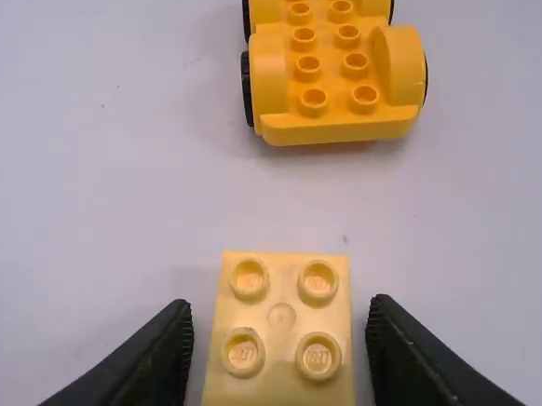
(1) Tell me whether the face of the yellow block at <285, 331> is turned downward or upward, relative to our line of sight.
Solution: upward
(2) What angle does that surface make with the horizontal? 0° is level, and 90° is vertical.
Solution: 2 degrees
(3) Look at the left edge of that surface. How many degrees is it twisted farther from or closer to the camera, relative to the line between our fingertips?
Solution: 2 degrees farther from the camera
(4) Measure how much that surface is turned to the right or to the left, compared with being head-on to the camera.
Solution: 2 degrees to the left
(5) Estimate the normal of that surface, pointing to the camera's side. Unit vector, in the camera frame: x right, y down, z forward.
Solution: [-0.07, -0.46, -0.88]
